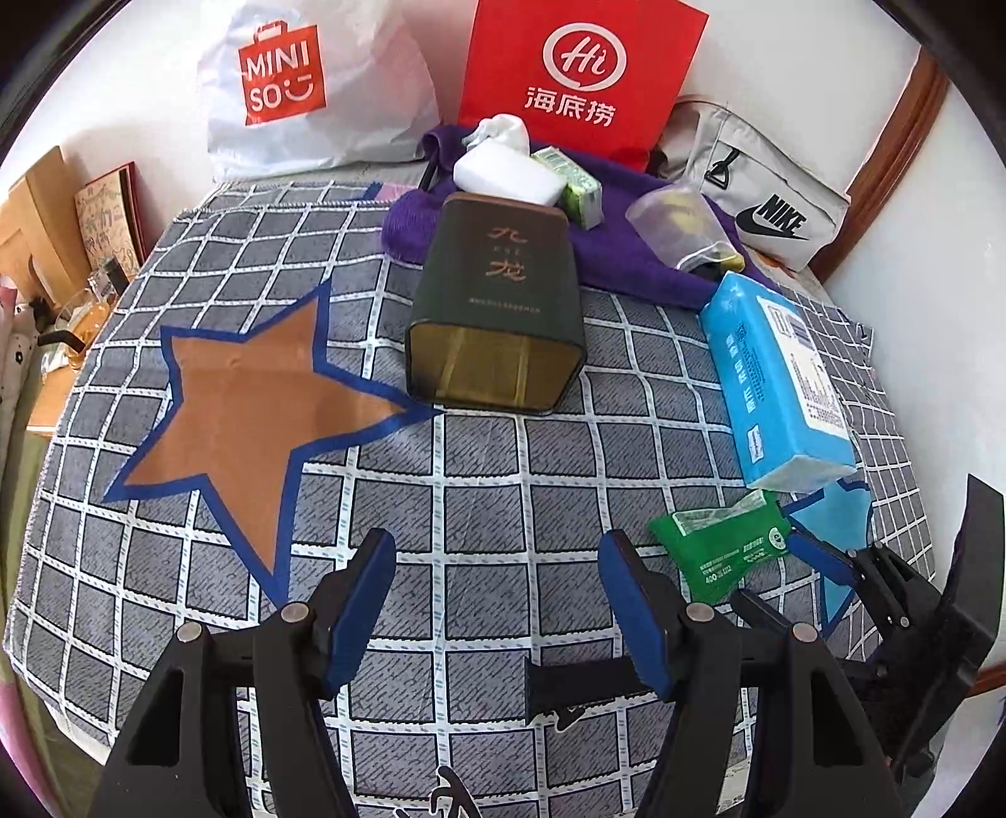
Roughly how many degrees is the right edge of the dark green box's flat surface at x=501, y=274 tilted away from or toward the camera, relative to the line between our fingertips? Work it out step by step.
Normal (right, down, forward): (0.18, -0.51, -0.84)
Line between the fingertips: (1.00, 0.01, 0.03)
Result: away from the camera by 9°
